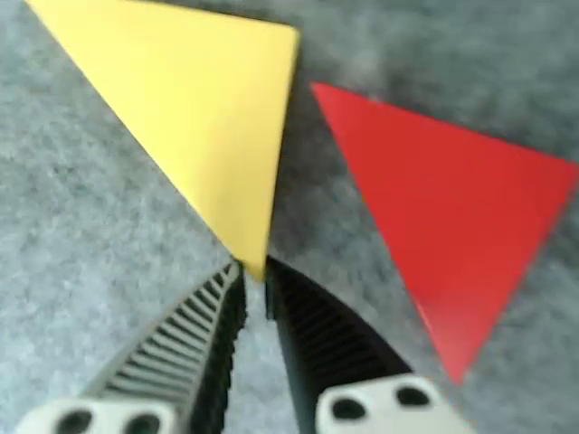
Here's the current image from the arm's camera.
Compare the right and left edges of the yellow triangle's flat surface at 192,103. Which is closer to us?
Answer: The right edge
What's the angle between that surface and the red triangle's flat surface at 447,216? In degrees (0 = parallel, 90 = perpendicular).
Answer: 3 deg
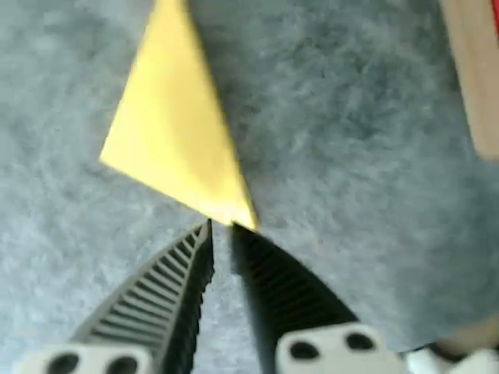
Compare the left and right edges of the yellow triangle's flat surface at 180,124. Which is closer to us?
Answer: The right edge
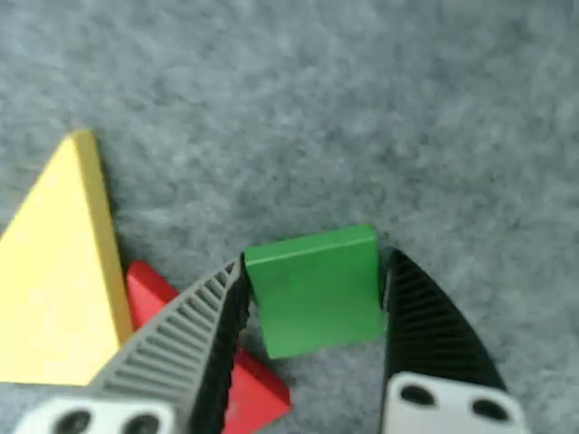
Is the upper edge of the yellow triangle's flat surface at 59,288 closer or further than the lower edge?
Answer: Closer
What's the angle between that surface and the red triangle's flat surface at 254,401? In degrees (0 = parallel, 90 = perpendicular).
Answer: 9 deg
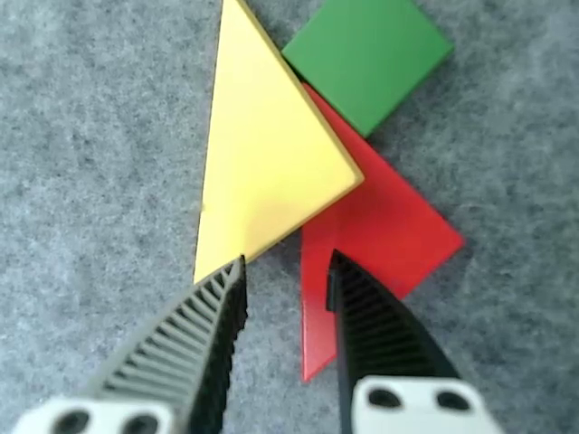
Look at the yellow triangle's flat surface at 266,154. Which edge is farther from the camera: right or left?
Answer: The left edge
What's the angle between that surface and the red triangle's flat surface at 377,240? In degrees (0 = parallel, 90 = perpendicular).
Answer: 15 deg
